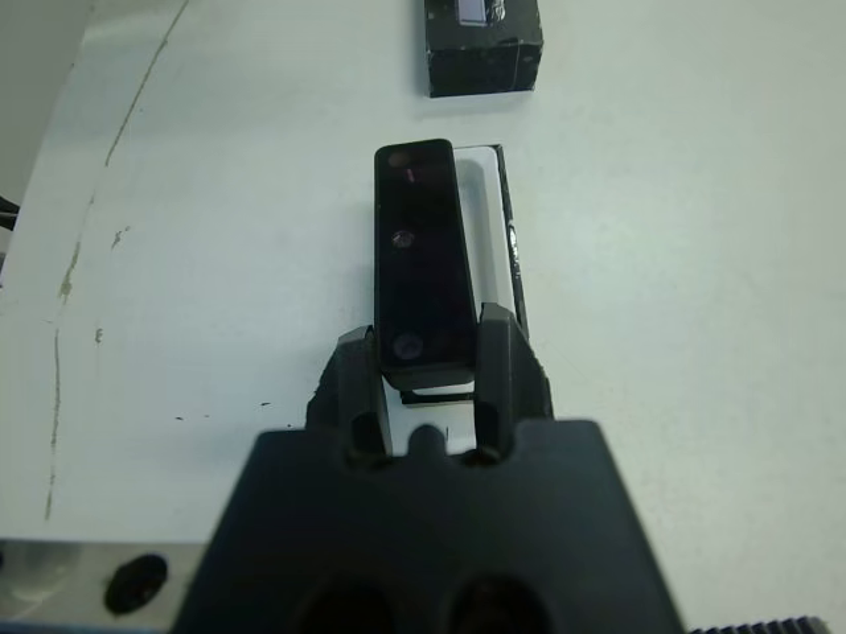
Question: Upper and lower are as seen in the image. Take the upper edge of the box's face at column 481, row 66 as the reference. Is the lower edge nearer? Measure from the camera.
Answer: no

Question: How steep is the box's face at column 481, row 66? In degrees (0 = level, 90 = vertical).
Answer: 86°

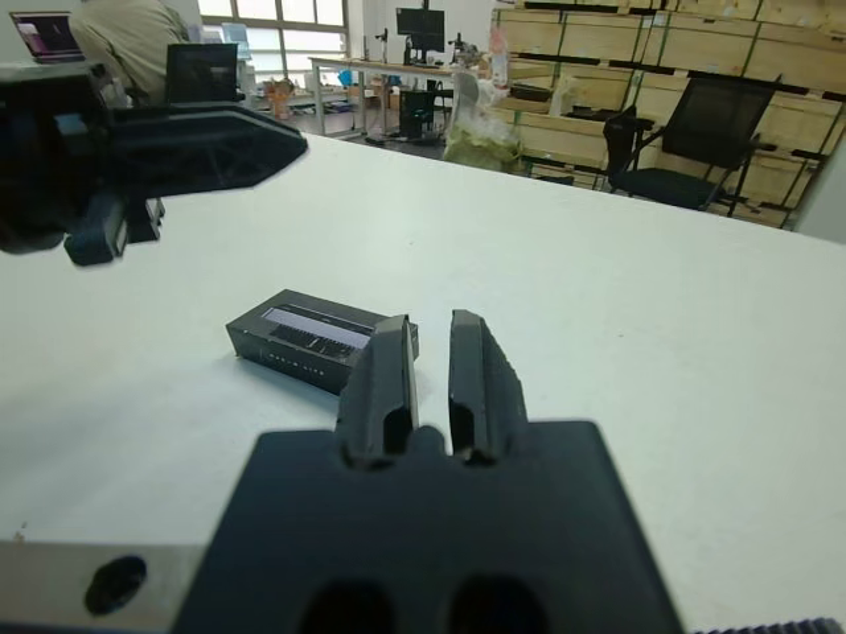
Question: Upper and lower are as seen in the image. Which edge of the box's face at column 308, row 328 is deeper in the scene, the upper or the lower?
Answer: the upper edge

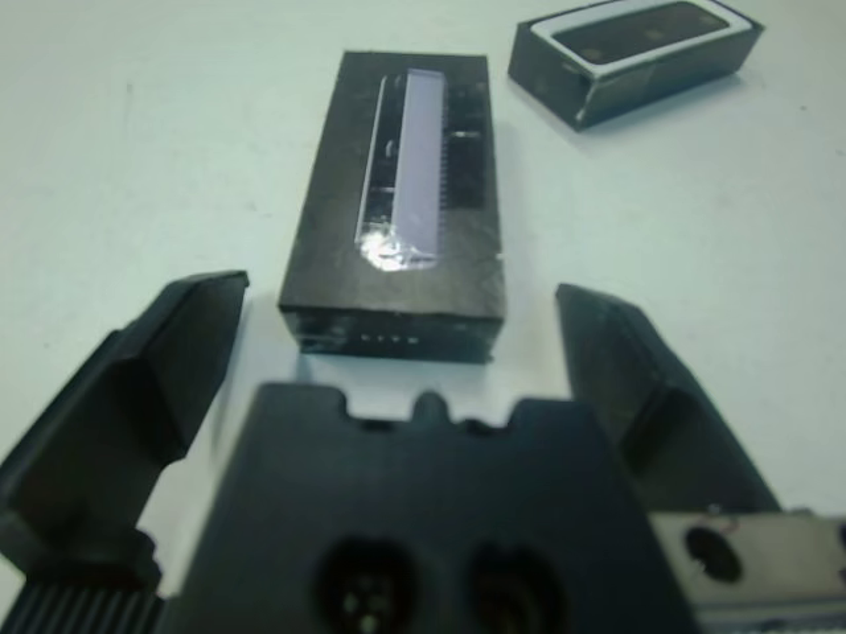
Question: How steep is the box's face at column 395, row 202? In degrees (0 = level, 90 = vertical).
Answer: 1°

